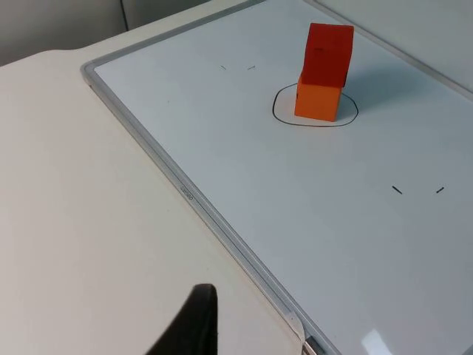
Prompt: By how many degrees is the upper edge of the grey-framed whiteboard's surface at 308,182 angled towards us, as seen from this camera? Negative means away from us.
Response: -41

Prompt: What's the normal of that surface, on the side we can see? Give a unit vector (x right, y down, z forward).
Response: (-0.03, -0.66, -0.75)

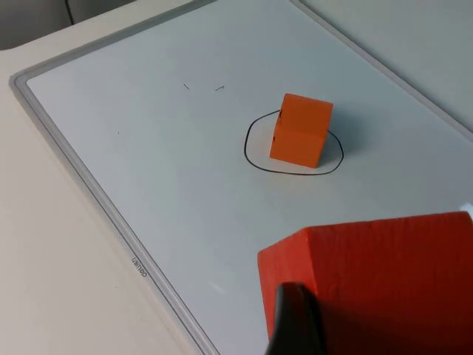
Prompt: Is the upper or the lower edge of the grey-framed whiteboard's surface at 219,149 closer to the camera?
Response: lower

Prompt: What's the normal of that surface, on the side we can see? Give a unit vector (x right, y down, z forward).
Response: (0.05, -0.57, -0.82)

